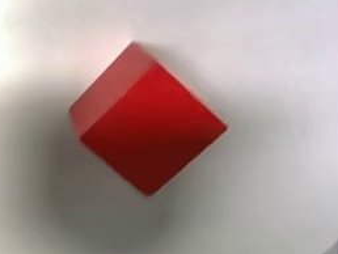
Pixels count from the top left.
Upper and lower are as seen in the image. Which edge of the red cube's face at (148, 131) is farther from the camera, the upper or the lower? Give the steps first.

Normal (right, down, forward): (0.20, 0.30, -0.93)
Result: The lower edge.

